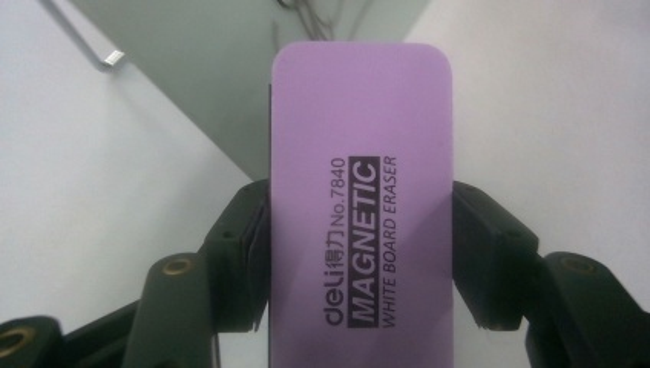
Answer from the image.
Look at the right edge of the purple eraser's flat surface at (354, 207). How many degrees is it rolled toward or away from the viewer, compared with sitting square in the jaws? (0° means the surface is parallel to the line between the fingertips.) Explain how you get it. Normal (right, down, forward): [0.03, -0.08, -1.00]
Line between the fingertips: [1.00, 0.00, 0.00]
Result: 2° away
